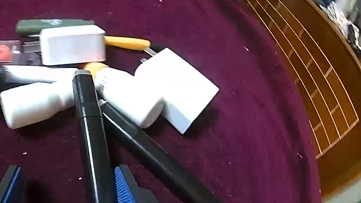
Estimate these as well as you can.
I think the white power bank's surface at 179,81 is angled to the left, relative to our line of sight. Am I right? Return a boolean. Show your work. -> Normal (right, down, forward): [0.33, -0.58, -0.74]
Result: false
